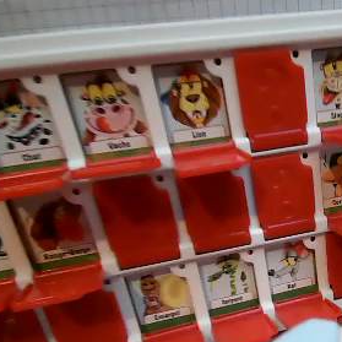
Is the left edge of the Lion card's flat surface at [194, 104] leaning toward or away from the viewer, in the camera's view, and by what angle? Toward the viewer by 6 degrees
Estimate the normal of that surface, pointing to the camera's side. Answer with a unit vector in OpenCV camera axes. x=0.05, y=0.20, z=-0.98
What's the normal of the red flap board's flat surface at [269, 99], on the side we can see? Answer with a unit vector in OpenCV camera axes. x=0.06, y=0.16, z=-0.99
